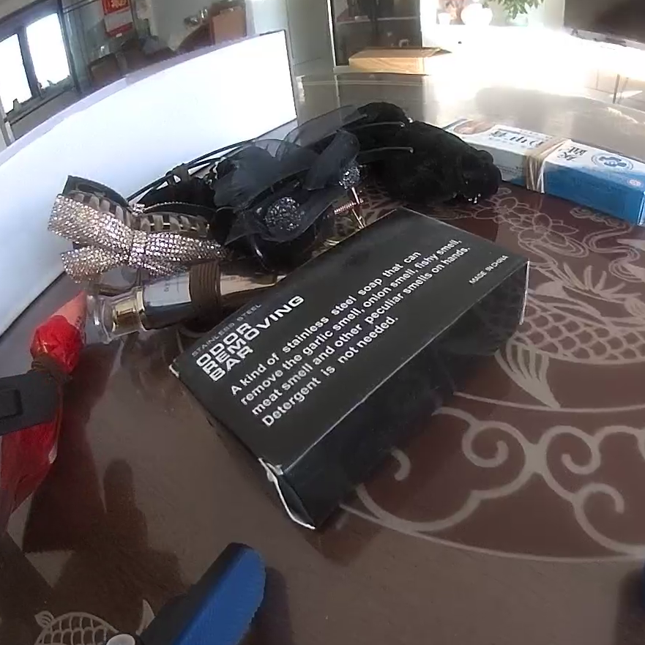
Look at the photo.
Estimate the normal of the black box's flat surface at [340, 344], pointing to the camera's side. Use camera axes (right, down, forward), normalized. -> x=-0.20, y=-0.72, z=-0.67
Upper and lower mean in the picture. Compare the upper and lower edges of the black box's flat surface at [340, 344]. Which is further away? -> the upper edge
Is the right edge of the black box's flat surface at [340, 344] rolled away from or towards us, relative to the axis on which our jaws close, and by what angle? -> 0 degrees
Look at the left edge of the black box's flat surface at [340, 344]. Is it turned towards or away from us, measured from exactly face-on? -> away from us
